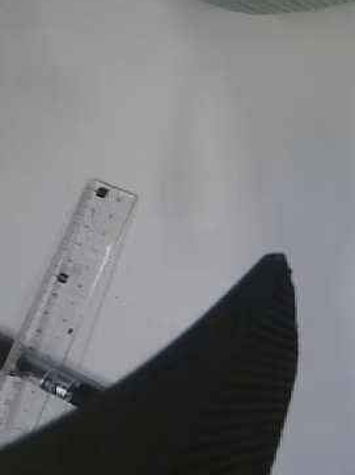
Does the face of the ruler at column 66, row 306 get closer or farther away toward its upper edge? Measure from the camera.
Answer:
Closer.
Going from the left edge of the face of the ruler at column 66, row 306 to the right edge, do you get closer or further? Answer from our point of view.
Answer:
Closer.
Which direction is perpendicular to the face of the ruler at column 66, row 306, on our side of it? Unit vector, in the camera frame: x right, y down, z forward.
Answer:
x=-0.39, y=0.10, z=-0.91
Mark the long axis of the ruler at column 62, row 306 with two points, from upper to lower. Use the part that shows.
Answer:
column 114, row 185 and column 7, row 445
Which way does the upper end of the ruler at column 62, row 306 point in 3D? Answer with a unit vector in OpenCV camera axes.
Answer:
x=0.34, y=-0.92, z=-0.21
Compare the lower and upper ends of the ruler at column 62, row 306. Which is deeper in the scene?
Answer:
Lower.
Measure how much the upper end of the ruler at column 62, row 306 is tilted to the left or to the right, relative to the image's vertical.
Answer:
Right by 22 deg.
